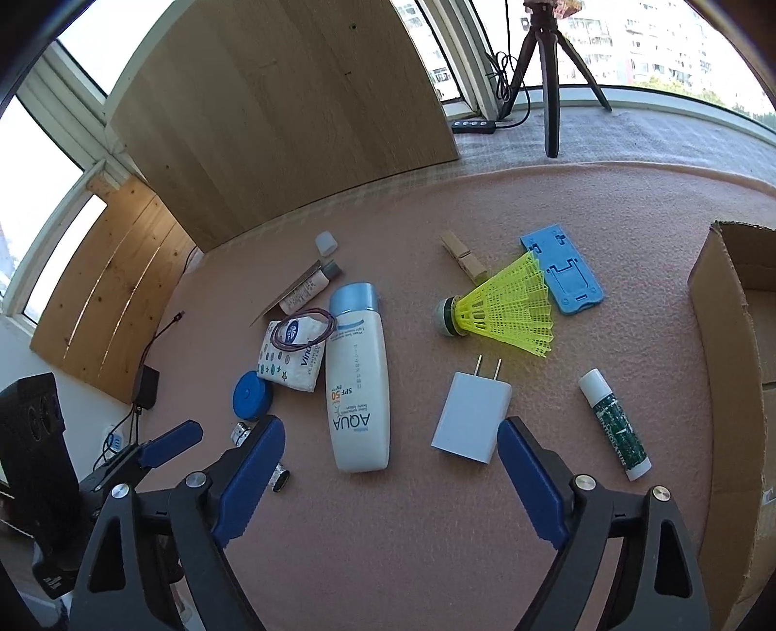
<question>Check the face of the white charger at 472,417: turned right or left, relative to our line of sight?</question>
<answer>left</answer>
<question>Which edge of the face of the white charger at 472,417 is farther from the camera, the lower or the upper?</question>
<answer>the upper edge</answer>
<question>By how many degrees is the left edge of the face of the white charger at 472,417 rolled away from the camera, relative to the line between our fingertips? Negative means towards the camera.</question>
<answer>26</answer>
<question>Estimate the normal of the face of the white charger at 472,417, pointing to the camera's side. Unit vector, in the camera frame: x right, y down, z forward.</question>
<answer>[-0.44, -0.48, -0.76]</answer>
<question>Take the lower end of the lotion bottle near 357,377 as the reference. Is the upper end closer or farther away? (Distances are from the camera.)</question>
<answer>farther away</answer>
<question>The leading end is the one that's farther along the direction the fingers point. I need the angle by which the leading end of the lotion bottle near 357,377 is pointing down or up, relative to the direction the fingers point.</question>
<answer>47° up</answer>
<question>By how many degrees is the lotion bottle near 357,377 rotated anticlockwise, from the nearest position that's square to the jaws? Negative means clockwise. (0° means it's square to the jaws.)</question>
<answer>6</answer>
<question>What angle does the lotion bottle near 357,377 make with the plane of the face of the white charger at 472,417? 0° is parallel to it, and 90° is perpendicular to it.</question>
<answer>1°</answer>
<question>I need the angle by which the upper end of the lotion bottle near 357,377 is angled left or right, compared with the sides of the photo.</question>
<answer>2° left</answer>
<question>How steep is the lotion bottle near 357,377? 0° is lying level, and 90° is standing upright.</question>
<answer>2°</answer>
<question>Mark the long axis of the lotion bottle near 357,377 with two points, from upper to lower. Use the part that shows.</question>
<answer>356,282 and 362,472</answer>
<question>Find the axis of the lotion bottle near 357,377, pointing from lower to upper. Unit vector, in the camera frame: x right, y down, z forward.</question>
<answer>[-0.07, -0.84, 0.54]</answer>
